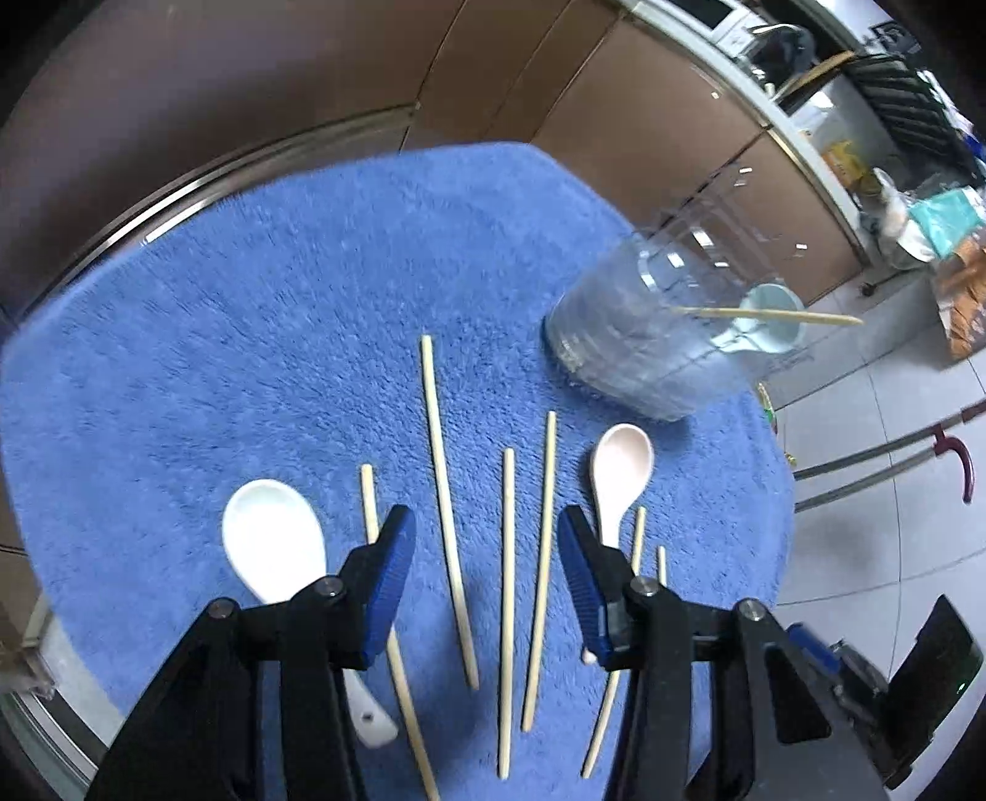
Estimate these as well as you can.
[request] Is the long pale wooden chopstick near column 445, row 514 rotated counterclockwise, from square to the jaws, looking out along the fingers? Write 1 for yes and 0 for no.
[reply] 1
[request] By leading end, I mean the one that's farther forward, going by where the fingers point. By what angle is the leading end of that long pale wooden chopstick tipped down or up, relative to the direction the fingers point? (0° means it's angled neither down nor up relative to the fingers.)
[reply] Up by 56 deg.
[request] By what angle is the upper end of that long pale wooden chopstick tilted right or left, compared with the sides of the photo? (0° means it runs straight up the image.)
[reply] Left by 8 deg.
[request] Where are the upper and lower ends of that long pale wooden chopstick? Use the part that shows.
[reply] column 425, row 334 and column 475, row 690
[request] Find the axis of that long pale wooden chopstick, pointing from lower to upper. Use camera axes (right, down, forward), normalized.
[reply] x=-0.16, y=-0.92, z=0.35
